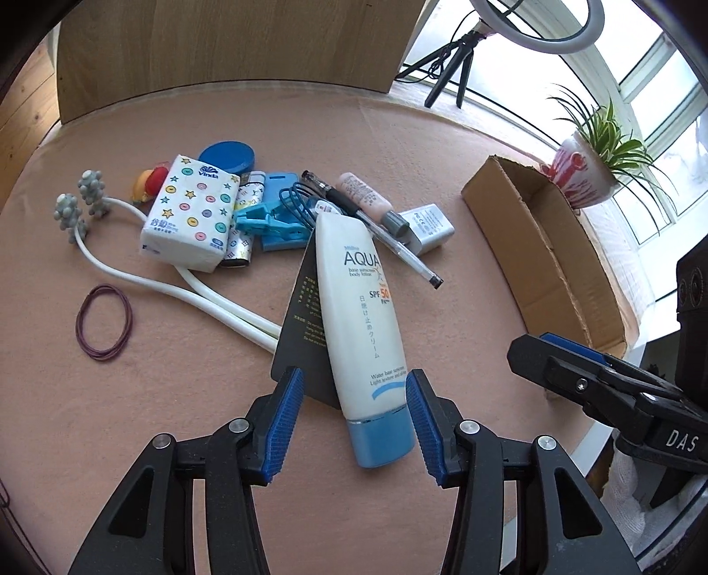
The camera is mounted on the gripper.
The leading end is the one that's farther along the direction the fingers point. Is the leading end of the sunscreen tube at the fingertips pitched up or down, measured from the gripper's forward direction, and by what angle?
62 degrees up
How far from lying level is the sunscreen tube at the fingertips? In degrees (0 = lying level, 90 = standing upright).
8 degrees
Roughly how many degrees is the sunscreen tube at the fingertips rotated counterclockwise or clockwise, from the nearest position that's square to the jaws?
11 degrees counterclockwise
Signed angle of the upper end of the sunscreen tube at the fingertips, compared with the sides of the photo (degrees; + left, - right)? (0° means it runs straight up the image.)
10
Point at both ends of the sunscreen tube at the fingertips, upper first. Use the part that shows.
(338, 209) and (384, 465)
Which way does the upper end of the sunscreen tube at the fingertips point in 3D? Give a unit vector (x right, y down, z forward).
(-0.17, -0.95, 0.26)
